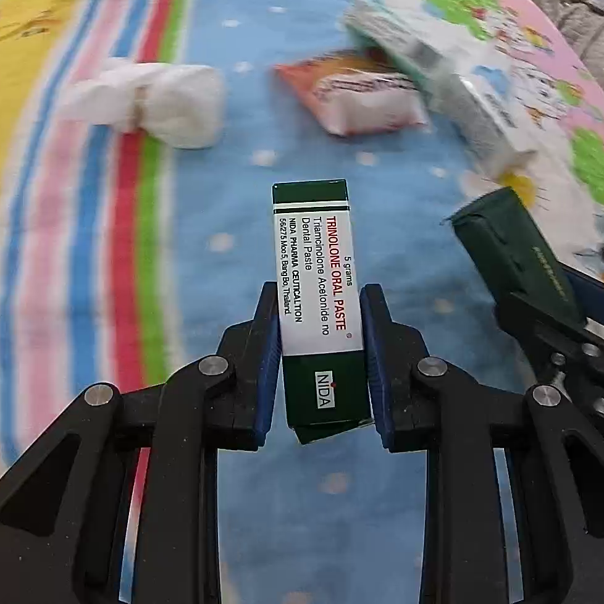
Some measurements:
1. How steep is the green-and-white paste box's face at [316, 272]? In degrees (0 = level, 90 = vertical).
12°
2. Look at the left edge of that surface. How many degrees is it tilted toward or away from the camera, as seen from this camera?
3° toward
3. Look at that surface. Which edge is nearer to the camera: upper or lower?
Lower
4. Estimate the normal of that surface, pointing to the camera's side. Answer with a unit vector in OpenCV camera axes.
x=0.01, y=-0.13, z=-0.99
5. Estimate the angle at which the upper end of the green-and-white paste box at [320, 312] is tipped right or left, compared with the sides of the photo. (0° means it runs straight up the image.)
5° left
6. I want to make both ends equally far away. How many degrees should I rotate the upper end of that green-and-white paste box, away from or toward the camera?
Turn it 3° toward the camera
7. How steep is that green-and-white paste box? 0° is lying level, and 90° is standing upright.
10°
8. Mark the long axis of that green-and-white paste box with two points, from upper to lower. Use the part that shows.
[308, 180] and [333, 442]
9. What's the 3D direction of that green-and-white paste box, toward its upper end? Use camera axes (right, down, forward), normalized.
x=-0.08, y=-0.99, z=0.08
